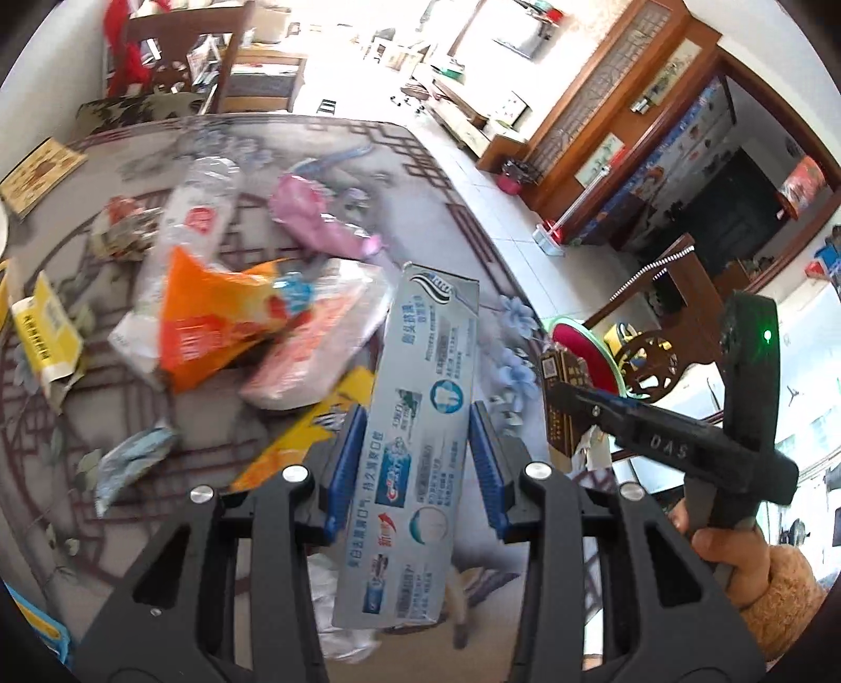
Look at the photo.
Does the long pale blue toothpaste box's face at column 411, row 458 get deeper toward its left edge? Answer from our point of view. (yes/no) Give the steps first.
Normal (right, down, forward): x=0.23, y=-0.41, z=-0.88
Result: no
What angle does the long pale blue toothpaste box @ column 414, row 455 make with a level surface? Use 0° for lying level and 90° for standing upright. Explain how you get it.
Ends: lower column 381, row 637; upper column 444, row 267
Axis, upper to lower (right, down, forward): x=-0.16, y=0.88, z=-0.45
Up: x=0.39, y=-0.47, z=-0.79
Result: 7°
